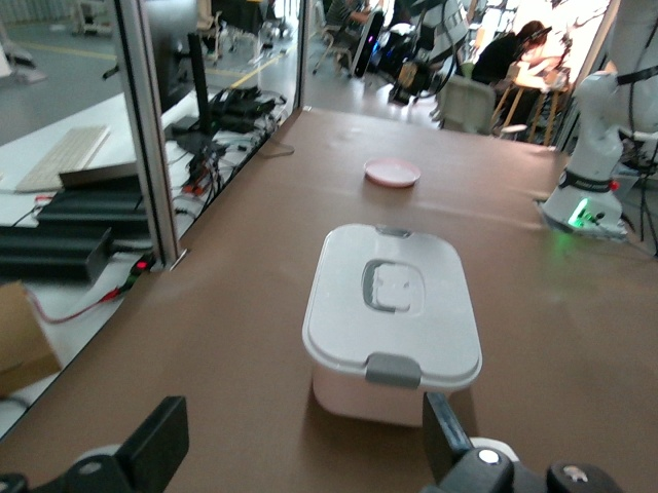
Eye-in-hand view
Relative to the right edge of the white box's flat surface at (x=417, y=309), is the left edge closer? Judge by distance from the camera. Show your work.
Normal (right, down, forward): [0.09, -0.81, -0.57]
Result: Yep.
